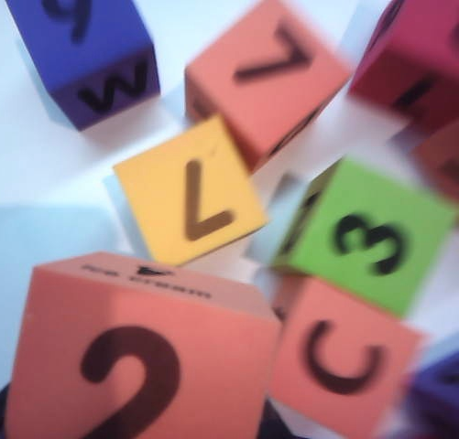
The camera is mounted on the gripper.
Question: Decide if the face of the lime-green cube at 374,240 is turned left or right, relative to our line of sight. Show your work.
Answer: Normal (right, down, forward): (0.10, -0.09, -0.99)
Result: right

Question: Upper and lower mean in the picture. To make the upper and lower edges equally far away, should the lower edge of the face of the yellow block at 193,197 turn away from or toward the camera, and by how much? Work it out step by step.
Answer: Normal (right, down, forward): (0.10, -0.08, -0.99)
Result: turn it away from the camera by 8°

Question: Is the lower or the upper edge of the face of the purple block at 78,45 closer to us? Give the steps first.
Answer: Normal (right, down, forward): (0.09, -0.09, -0.99)
Result: the lower edge

